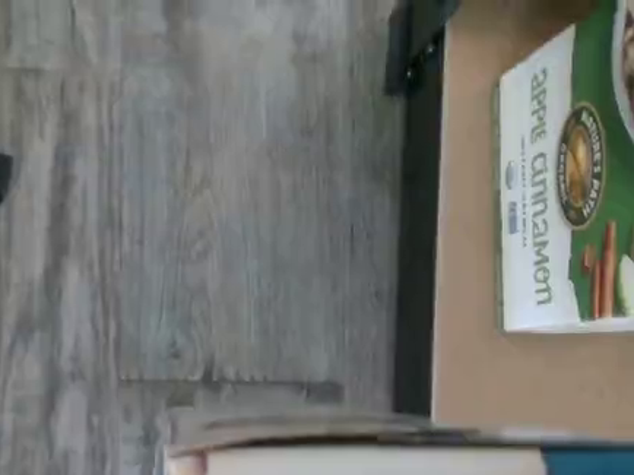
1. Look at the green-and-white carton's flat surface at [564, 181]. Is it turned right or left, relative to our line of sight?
Left.
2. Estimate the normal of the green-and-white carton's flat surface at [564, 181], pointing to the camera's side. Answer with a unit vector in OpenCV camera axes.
x=-0.97, y=0.00, z=-0.23
